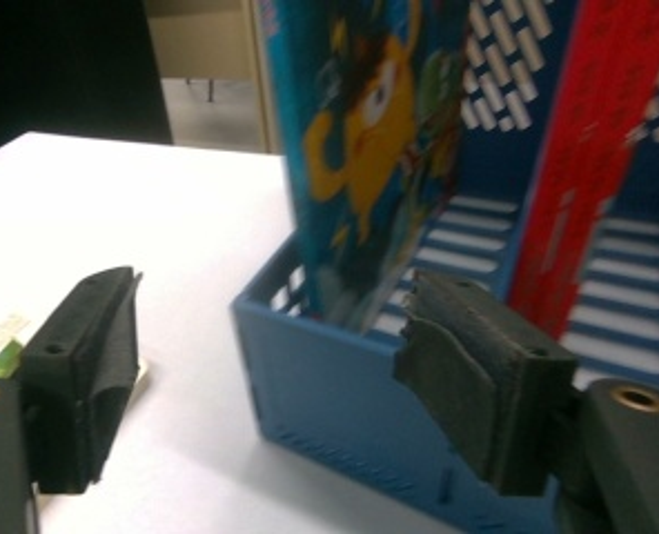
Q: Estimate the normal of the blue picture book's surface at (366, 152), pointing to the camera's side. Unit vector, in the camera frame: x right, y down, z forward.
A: (0.89, 0.22, -0.40)
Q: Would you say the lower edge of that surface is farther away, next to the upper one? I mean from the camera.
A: Yes
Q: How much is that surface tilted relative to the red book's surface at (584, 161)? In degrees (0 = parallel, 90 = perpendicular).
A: 88°
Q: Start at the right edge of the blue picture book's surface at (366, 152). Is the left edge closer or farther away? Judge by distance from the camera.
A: Closer
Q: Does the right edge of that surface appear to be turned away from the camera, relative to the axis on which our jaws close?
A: Yes
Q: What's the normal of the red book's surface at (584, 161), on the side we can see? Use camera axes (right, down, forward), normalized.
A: (-0.48, 0.57, -0.67)
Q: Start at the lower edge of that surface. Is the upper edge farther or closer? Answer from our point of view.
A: Closer
